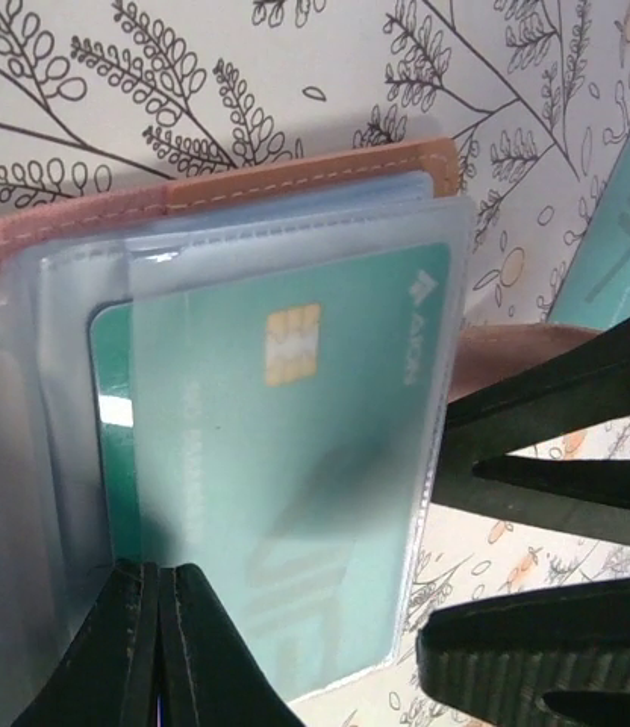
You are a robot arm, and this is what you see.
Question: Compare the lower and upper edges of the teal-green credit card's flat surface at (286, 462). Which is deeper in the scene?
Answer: lower

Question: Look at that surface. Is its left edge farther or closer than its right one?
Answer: closer

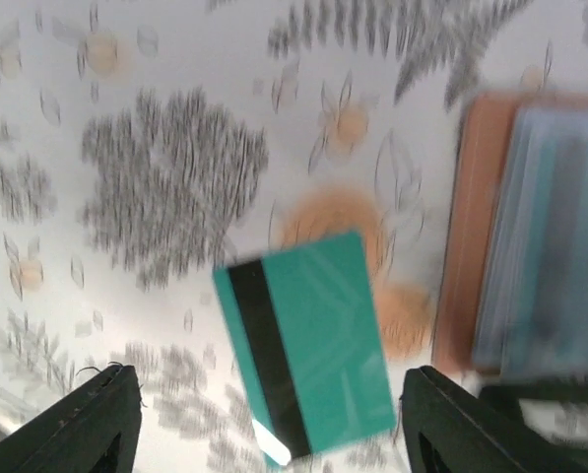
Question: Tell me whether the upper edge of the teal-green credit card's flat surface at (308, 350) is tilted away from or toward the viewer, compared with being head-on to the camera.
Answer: toward

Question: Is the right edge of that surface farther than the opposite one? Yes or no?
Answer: yes

